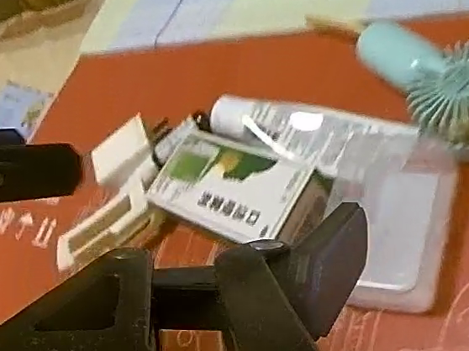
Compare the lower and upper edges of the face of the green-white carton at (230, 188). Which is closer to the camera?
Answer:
the lower edge
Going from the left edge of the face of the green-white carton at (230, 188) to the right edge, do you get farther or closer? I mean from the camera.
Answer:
closer
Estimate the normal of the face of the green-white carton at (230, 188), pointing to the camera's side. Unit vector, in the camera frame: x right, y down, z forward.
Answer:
[-0.54, -0.54, -0.65]
